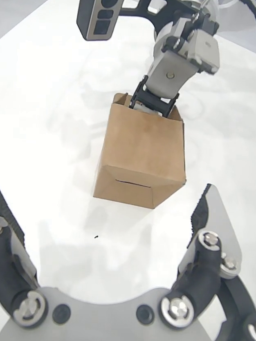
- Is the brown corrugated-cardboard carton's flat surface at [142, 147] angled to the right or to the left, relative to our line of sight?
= To the right
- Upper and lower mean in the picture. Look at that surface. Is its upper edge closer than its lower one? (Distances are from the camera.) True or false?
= False
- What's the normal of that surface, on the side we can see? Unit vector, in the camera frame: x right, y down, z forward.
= x=0.25, y=-0.48, z=-0.84
